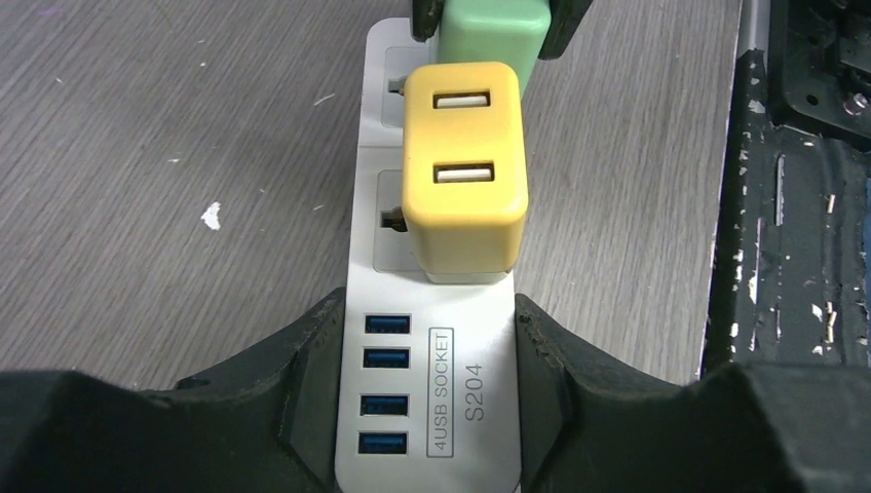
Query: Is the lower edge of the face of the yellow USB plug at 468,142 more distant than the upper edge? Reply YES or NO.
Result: NO
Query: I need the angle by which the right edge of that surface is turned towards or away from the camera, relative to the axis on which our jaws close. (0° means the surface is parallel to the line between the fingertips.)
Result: Towards the camera by 3°.
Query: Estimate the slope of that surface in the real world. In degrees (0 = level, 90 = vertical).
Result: 11°.
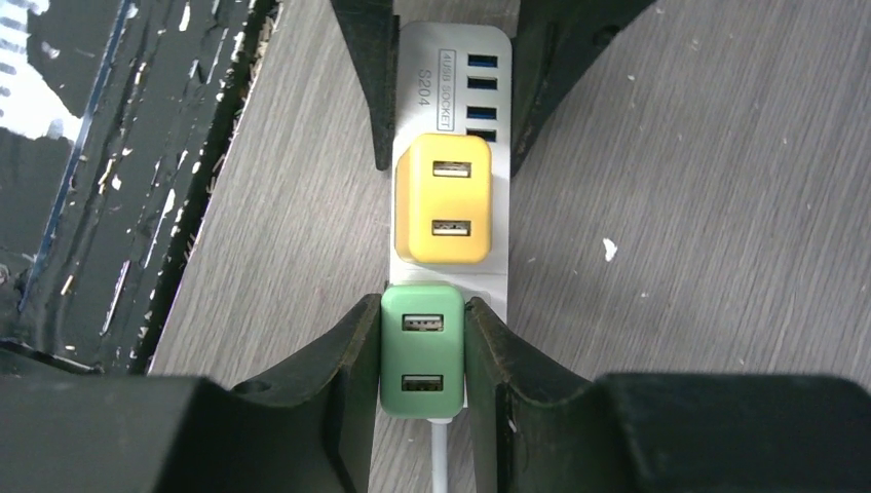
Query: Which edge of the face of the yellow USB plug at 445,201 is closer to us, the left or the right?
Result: The left edge.
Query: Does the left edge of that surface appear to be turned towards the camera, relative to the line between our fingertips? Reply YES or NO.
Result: YES
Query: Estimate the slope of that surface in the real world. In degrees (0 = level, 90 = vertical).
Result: 10°.
